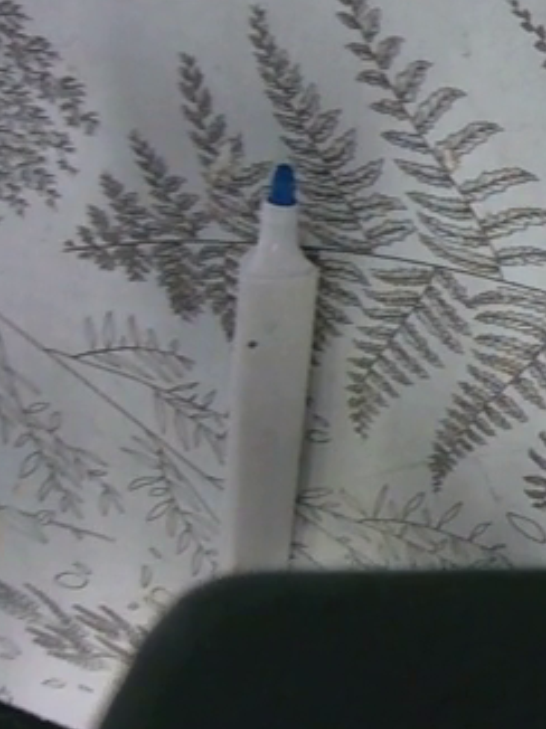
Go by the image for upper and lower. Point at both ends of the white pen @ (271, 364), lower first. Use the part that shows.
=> (258, 570) and (284, 164)
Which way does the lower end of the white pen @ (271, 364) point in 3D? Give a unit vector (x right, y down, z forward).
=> x=-0.03, y=0.80, z=0.59
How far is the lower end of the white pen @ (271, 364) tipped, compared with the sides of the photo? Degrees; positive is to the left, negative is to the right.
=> 4
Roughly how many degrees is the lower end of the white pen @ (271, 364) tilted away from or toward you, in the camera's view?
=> Away by 38 degrees.
